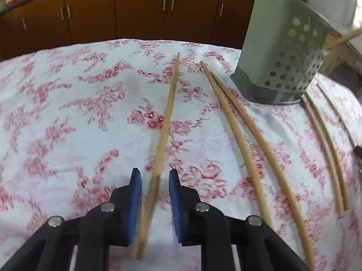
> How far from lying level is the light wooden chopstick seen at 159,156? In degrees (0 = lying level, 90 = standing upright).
1 degree
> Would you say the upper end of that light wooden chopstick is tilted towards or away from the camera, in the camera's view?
away
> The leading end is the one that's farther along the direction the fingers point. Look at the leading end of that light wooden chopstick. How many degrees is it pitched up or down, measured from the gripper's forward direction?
up by 36 degrees
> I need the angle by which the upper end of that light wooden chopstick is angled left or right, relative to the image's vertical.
right by 11 degrees
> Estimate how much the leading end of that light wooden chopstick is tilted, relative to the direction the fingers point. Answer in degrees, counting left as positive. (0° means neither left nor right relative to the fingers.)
-13
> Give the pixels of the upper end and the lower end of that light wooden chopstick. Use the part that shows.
179,52 and 137,259
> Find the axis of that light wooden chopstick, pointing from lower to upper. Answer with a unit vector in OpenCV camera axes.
x=0.09, y=-0.78, z=0.62
